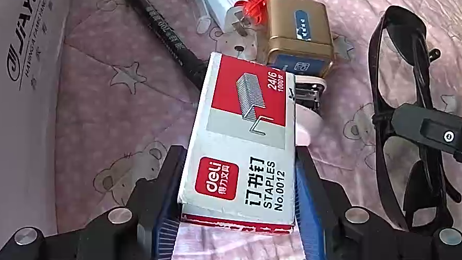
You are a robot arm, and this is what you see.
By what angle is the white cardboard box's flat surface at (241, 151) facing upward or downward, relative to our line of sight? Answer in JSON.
{"direction": "up", "degrees": 29}
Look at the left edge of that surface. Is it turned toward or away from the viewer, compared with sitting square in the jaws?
toward
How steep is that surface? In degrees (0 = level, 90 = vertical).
11 degrees
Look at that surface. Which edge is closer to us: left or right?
the left edge
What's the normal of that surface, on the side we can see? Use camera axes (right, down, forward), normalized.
(0.27, -0.51, -0.82)
